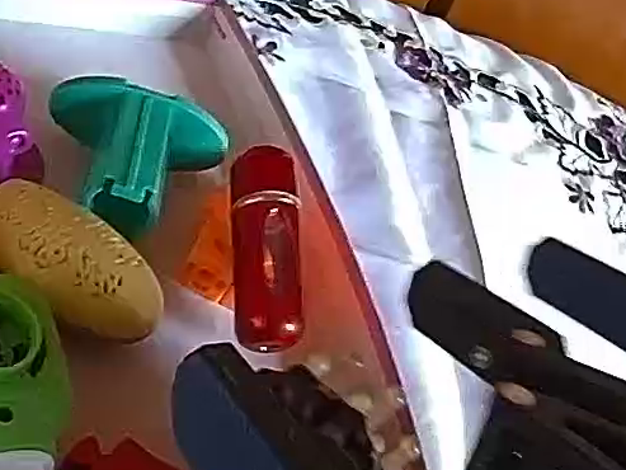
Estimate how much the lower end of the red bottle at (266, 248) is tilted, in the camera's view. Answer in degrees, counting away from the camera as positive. -20
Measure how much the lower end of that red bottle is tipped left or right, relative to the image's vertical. right by 2 degrees
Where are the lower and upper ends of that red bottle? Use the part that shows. (267, 351) and (261, 145)
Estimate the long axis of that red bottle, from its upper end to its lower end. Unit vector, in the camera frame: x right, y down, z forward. (0.08, 0.93, -0.35)
